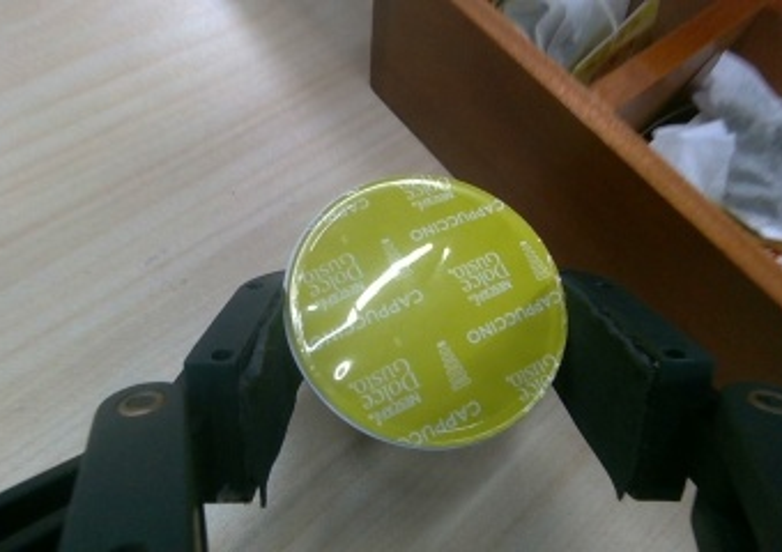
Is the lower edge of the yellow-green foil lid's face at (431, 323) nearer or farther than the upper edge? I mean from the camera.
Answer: Nearer.
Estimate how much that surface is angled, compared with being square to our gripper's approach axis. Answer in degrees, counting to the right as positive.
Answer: 3
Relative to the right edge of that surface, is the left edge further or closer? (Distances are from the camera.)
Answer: Closer.
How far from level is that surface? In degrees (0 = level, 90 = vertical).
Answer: 6°.
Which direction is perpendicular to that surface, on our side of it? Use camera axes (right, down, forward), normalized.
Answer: [0.07, -0.28, -0.96]
